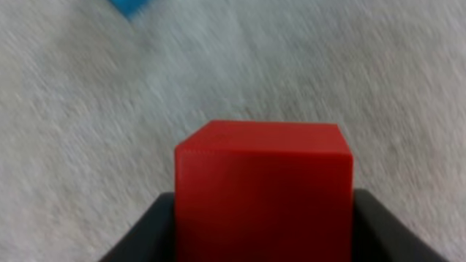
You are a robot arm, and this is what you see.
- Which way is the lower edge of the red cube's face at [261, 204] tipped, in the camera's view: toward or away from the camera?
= Away from the camera
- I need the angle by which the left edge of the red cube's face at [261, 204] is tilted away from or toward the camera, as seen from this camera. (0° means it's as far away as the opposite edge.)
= Away from the camera by 1°
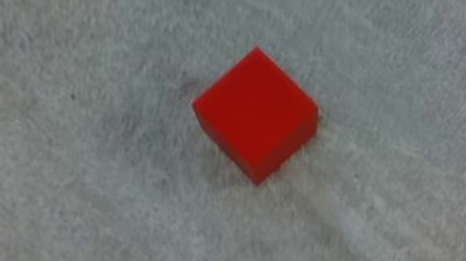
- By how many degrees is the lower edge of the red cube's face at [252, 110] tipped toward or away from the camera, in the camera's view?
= Toward the camera by 18°
